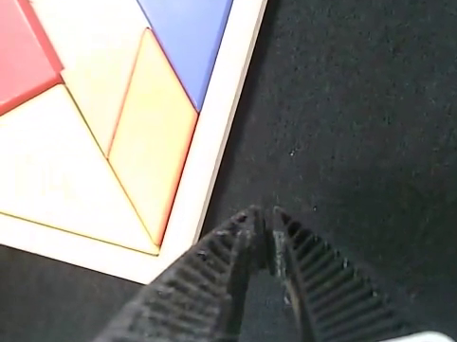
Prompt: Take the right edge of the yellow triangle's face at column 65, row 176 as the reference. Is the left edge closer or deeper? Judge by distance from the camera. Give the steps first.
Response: Normal (right, down, forward): (-0.18, -0.02, -0.98)
Result: Deeper

